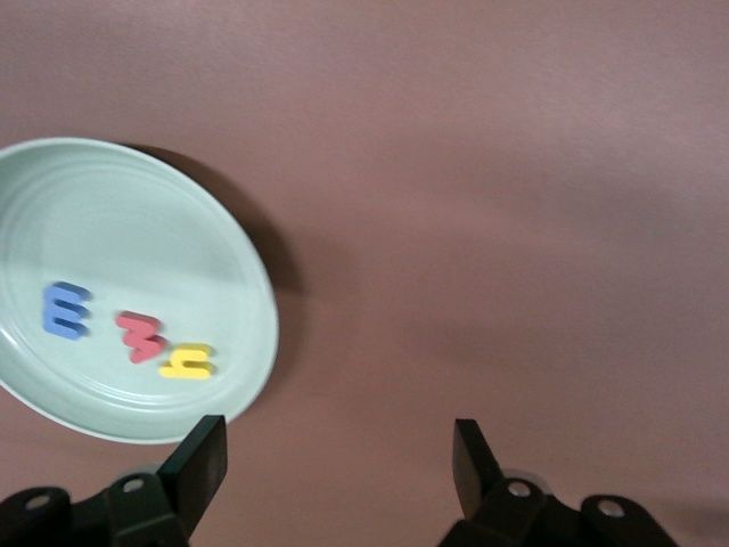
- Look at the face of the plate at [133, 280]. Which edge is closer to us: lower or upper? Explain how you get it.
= Normal (right, down, forward): [-0.04, 0.36, -0.93]
Result: upper
